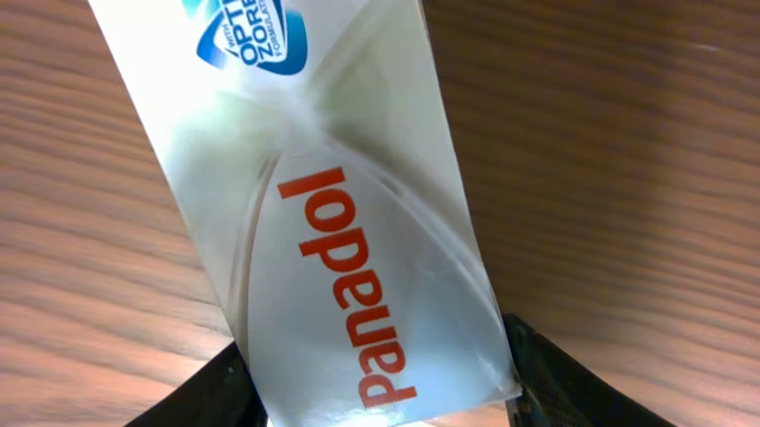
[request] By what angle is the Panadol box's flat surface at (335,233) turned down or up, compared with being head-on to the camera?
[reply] 13° down.
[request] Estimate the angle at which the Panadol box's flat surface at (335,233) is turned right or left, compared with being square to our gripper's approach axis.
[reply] 2° right.
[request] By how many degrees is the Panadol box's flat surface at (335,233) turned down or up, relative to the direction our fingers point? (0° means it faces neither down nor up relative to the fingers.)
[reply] 14° up.
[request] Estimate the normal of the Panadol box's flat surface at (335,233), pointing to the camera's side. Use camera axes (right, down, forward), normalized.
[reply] (0.04, 0.18, -0.98)
